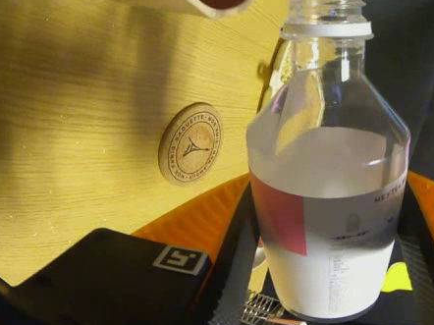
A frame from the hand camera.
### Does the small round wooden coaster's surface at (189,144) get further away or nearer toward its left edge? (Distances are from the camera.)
Nearer.

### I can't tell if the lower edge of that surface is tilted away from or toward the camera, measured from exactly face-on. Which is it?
Away.

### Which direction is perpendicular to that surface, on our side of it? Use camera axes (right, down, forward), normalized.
[0.82, 0.28, -0.50]

